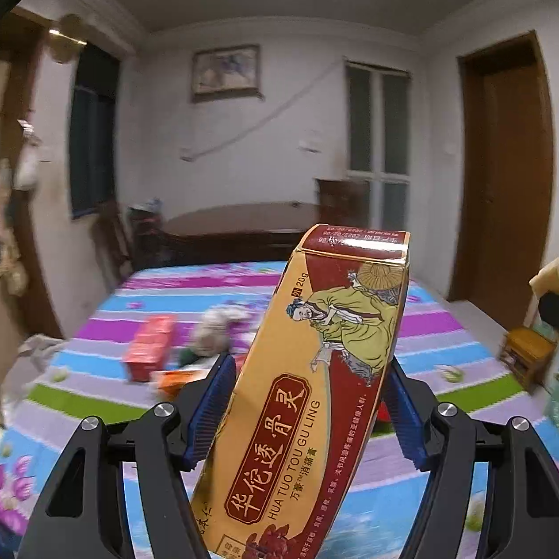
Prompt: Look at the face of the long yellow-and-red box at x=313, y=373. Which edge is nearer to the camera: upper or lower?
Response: the lower edge

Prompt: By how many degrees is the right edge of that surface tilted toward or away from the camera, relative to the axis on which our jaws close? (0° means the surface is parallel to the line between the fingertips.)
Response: 9 deg toward the camera

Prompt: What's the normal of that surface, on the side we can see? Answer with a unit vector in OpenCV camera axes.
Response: [-0.22, -0.56, -0.79]

